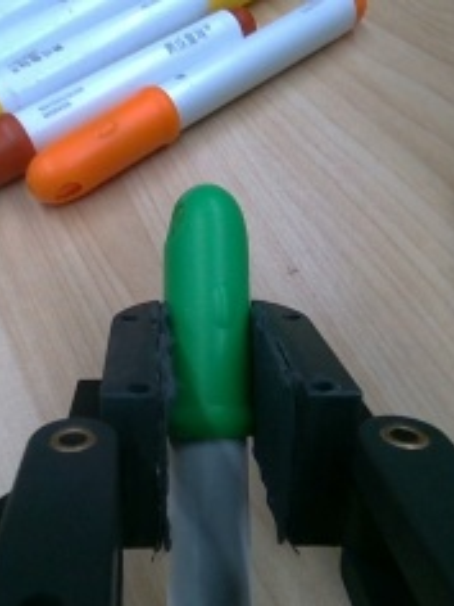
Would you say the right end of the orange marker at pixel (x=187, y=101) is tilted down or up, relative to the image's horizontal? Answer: up
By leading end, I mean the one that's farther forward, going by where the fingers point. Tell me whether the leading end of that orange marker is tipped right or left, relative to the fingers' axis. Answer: right
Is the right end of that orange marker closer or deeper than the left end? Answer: deeper
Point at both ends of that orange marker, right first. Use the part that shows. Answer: (x=365, y=2) and (x=30, y=190)
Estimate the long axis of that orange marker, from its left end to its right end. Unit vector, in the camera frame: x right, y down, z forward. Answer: [0.72, -0.54, 0.43]
